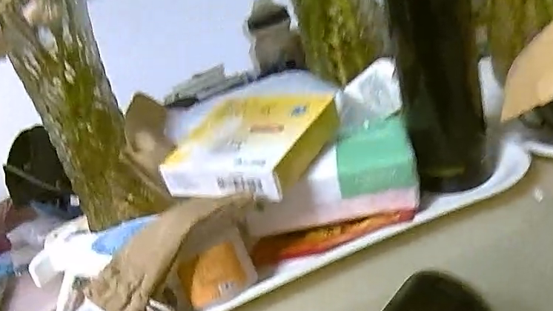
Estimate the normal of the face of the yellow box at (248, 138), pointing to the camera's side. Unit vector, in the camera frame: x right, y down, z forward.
x=-0.29, y=-0.81, z=-0.51
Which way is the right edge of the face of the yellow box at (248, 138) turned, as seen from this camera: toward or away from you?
Toward me
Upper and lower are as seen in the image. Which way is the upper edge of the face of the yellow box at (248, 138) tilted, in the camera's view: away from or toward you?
Away from me
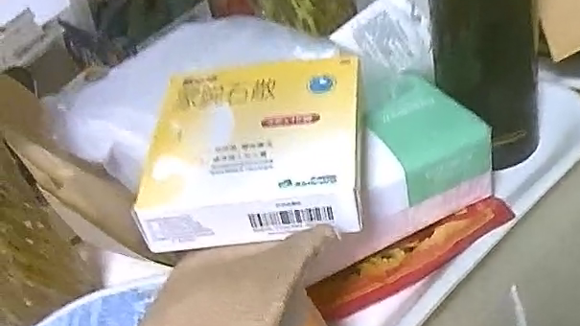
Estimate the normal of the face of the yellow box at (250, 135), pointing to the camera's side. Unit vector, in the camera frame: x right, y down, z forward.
x=-0.17, y=-0.72, z=-0.68
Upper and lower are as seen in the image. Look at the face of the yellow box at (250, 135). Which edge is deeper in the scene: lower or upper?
The upper edge
